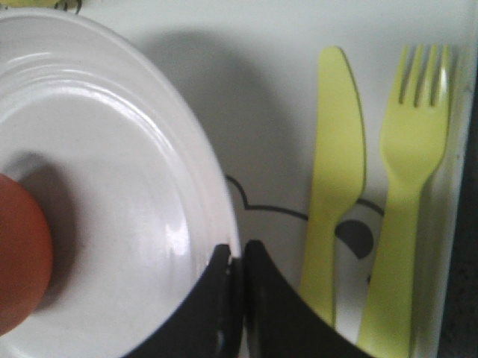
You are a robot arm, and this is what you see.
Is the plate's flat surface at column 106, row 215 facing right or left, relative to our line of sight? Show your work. Normal (right, down, forward): (-0.25, 0.08, -0.97)
Result: Left.
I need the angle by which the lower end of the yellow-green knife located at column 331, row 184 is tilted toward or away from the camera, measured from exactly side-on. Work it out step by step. Ends: lower column 312, row 322; upper column 351, row 47
Axis, upper to lower (right, down, forward): (-0.16, 0.99, -0.06)
Result: Toward by 5°.
